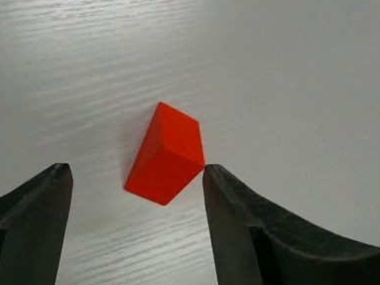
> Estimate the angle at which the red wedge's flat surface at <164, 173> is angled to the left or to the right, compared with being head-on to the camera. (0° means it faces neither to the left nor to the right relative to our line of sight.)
4 degrees right
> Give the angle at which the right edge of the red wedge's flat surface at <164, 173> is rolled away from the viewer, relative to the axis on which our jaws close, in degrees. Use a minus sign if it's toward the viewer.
1
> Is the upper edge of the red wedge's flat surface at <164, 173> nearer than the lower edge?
yes
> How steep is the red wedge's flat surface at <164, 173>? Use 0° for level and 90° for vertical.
43 degrees
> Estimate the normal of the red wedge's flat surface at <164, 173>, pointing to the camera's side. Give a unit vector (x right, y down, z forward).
[0.10, 0.64, -0.76]
